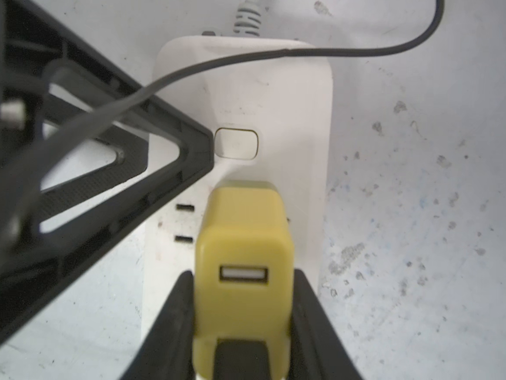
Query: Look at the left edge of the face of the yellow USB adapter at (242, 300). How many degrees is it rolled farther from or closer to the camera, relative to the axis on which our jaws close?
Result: Farther by 1 deg.
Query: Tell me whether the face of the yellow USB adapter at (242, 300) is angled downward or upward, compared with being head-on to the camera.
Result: Down.
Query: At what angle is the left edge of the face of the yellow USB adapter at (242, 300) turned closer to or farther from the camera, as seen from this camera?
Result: Farther by 2 deg.
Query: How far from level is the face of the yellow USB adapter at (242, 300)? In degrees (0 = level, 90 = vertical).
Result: 5 deg.
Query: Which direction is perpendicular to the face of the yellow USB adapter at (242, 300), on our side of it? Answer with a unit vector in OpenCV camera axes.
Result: [0.00, 0.23, -0.97]
